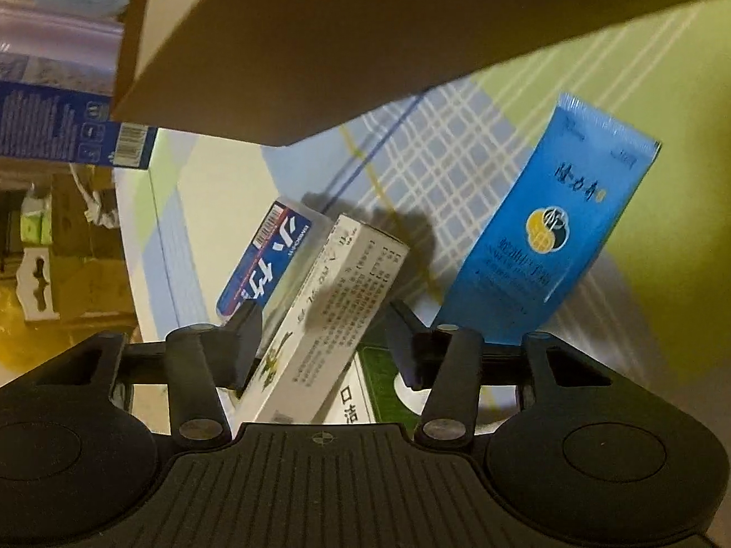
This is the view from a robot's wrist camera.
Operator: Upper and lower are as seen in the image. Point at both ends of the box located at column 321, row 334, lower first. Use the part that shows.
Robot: column 261, row 437 and column 377, row 229
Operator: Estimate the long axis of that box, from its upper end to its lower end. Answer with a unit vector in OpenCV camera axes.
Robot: [-0.47, 0.88, 0.09]
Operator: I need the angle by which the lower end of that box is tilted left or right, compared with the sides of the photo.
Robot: Left by 29 degrees
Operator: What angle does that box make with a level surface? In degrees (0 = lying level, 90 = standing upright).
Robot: 17 degrees
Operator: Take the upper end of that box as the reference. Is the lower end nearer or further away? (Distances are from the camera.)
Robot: Further away
